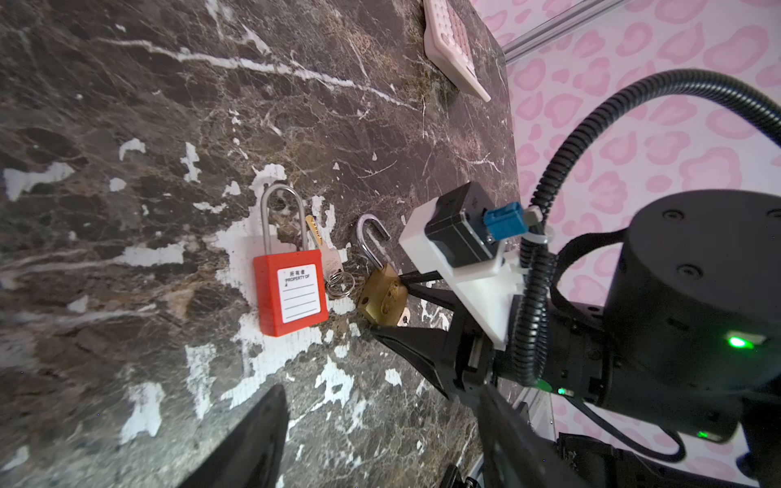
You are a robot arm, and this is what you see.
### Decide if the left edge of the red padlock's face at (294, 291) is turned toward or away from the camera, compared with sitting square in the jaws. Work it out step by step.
Normal (right, down, forward): x=0.76, y=-0.11, z=-0.64
Line between the fingertips: x=1.00, y=0.00, z=0.05
Result: Toward the camera

